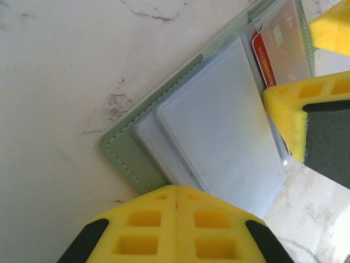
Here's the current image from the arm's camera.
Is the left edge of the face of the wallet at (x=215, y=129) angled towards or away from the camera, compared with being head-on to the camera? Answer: Towards the camera.
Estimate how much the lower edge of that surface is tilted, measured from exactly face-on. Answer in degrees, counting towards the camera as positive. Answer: -8
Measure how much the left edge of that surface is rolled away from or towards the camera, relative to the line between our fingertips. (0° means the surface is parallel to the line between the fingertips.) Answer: 36° towards the camera.
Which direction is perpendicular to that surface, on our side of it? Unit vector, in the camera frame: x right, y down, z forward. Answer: x=0.57, y=0.10, z=-0.81
